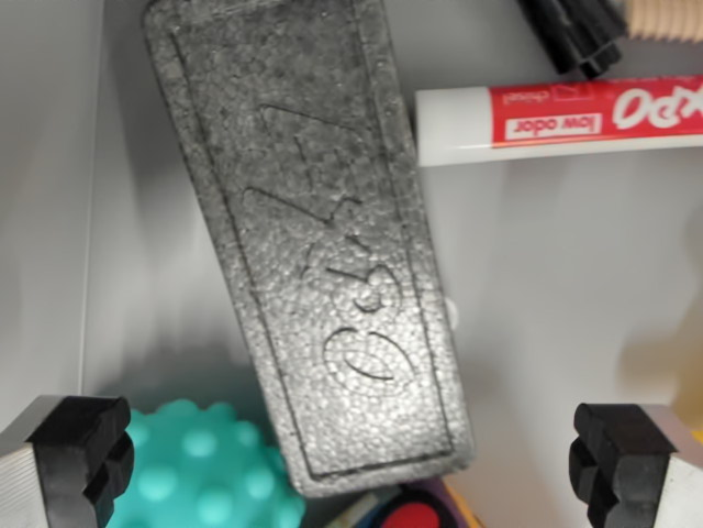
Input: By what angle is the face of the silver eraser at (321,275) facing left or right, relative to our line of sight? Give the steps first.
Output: Normal (right, down, forward): (0.05, 0.33, -0.94)
Result: 0°.
